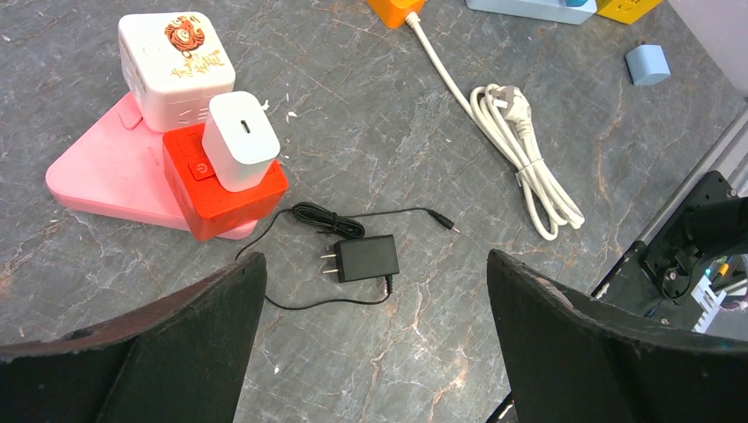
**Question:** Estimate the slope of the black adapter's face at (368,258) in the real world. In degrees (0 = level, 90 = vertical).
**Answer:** 1°

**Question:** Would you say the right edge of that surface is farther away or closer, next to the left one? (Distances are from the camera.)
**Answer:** farther away

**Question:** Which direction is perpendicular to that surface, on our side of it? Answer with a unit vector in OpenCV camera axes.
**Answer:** (0.28, -0.20, -0.94)

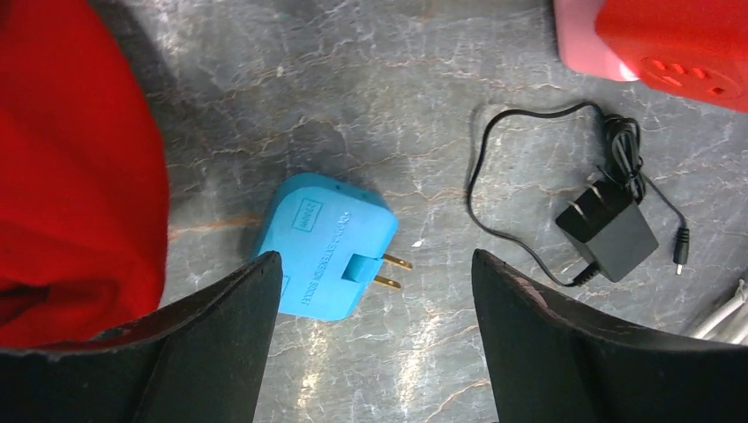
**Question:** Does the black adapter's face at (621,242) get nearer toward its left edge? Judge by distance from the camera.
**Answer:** yes

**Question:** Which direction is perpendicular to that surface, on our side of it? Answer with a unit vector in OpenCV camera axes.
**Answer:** (0.25, 0.46, -0.85)

